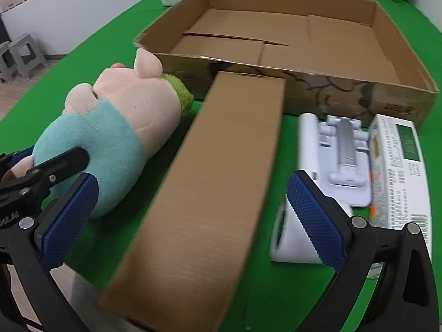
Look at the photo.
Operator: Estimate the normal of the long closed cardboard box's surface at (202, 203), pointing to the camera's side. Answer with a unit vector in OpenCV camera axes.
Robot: [-0.06, -0.52, -0.85]
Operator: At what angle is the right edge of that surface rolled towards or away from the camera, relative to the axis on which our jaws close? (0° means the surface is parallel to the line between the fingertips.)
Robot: towards by 9°
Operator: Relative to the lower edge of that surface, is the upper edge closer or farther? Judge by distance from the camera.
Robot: farther
